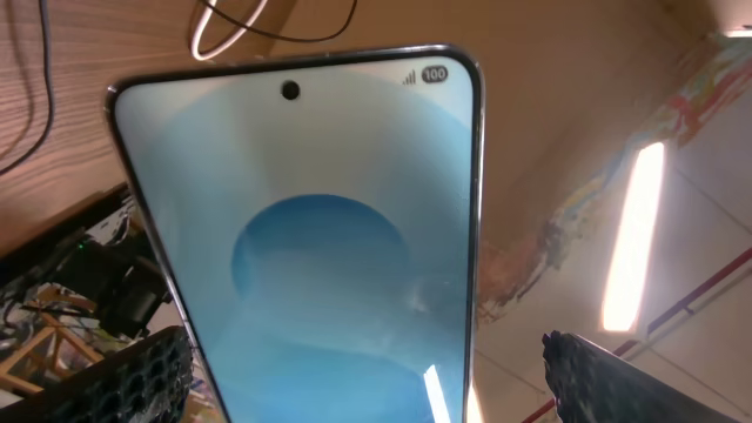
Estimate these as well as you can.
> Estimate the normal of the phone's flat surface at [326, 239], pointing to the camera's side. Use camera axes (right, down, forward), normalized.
[0.06, 0.46, -0.88]
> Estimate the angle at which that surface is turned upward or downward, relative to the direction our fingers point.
Downward by 2 degrees
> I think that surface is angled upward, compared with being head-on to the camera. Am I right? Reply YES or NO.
NO
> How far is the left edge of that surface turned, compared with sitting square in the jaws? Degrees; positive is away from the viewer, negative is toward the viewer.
-4
